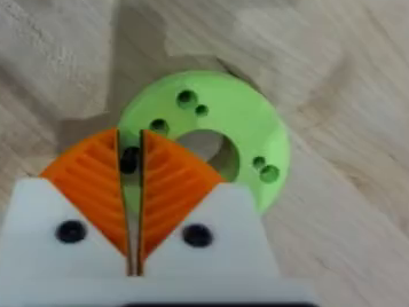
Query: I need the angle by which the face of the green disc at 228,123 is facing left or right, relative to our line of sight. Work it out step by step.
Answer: Normal (right, down, forward): (0.20, 0.39, -0.90)
Result: 16 deg right
